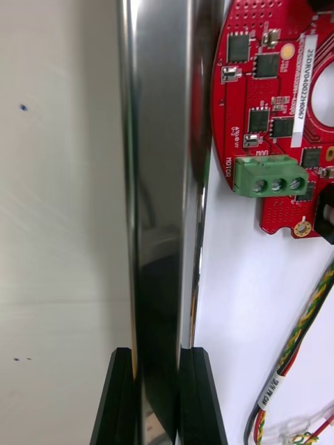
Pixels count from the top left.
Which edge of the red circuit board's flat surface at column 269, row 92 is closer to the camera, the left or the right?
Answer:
The left edge
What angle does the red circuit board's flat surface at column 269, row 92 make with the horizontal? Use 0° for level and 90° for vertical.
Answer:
1 degree
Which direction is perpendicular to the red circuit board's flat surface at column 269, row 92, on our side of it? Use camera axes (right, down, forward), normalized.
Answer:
(0.12, 0.39, -0.91)
